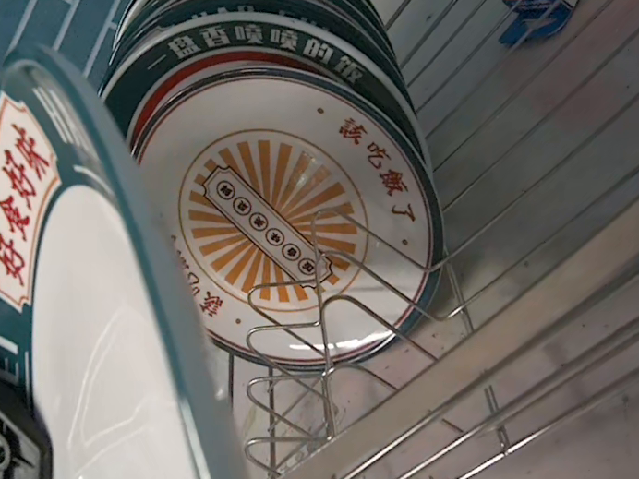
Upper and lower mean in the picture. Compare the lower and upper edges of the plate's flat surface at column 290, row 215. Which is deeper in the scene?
lower
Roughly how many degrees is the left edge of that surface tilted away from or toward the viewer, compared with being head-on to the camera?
away by 14 degrees
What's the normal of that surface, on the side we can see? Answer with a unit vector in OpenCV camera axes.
(-0.19, 0.42, -0.89)
